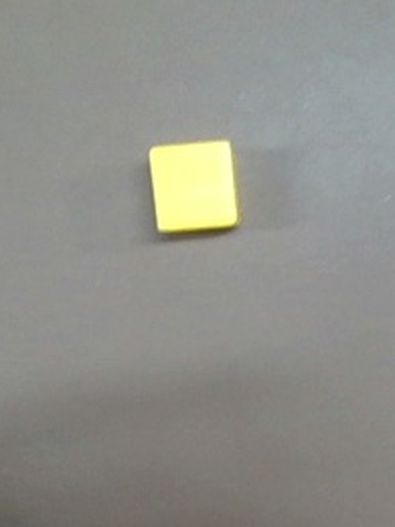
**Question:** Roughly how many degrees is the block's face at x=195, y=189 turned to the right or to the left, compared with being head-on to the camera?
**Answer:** 4° left

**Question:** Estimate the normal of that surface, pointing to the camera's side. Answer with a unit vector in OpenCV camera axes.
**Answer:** [-0.08, 0.15, -0.99]

